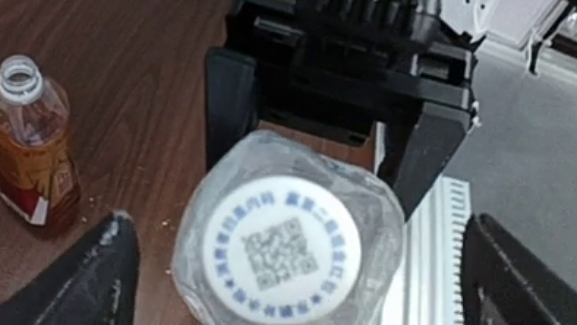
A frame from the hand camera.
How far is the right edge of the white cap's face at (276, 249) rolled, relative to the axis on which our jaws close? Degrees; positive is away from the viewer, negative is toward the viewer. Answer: -2
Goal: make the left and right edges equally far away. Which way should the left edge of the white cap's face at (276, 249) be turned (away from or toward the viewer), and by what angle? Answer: Turn it 5° toward the viewer
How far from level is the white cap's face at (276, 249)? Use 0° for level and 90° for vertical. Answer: 34°
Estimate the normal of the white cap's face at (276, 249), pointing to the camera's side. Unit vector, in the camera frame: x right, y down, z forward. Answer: (-0.06, -0.08, -0.99)
